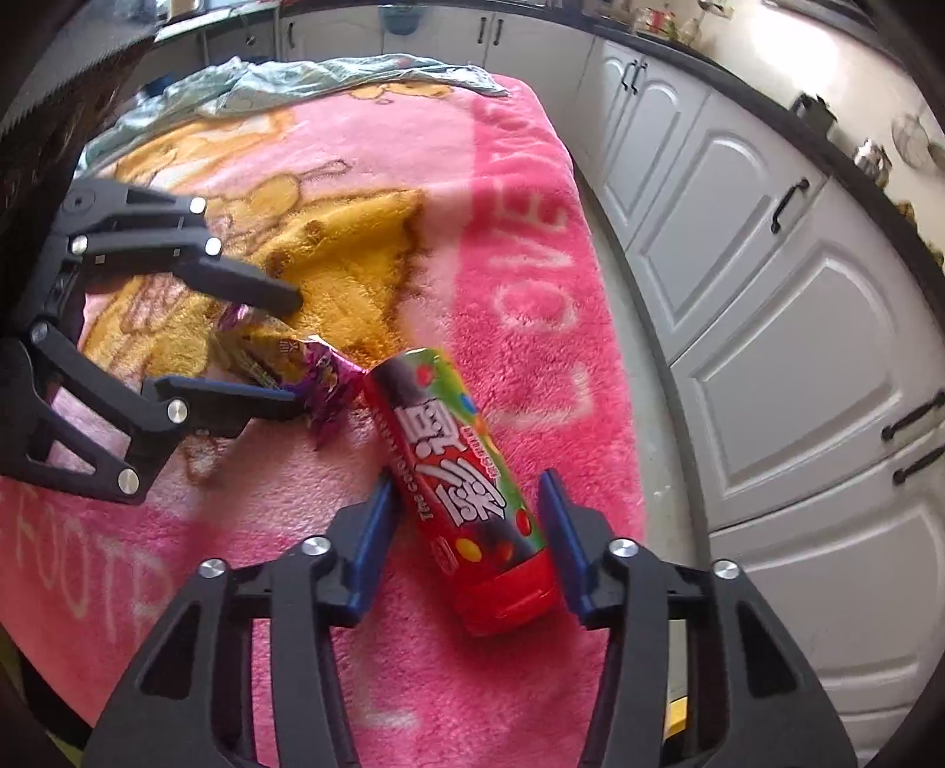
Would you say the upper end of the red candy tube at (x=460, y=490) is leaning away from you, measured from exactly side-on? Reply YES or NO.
YES
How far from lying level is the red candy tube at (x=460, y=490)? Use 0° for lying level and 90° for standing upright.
1 degree
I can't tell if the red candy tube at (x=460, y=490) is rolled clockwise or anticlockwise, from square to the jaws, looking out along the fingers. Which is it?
anticlockwise
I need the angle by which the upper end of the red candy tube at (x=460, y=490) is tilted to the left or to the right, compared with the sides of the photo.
24 degrees left
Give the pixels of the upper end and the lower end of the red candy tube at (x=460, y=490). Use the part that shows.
(x=401, y=354) and (x=524, y=623)
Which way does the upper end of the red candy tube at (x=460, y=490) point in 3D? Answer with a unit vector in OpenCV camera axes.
[-0.41, -0.83, 0.37]
